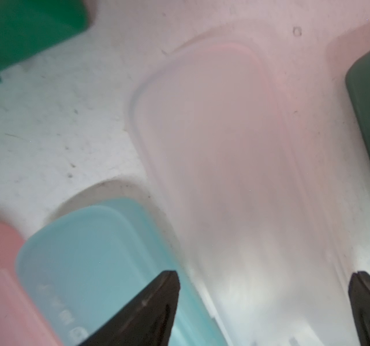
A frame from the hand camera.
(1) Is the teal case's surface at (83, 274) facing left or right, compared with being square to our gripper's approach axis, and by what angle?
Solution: right by 1 degree
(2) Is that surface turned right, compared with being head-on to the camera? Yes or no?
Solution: no
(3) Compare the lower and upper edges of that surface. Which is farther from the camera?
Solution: lower
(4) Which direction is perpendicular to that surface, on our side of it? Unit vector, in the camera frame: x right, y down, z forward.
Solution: [-0.39, 0.15, -0.91]
